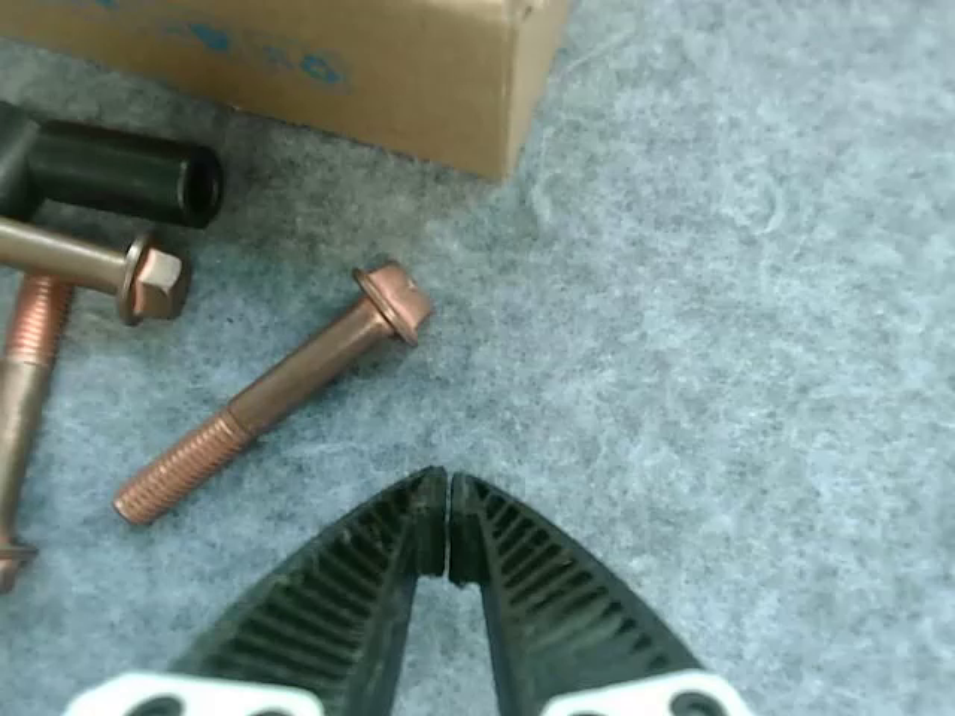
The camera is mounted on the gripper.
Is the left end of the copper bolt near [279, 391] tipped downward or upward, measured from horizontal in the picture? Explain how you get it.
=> Ends: left [124, 518]; right [414, 281]
Result: down
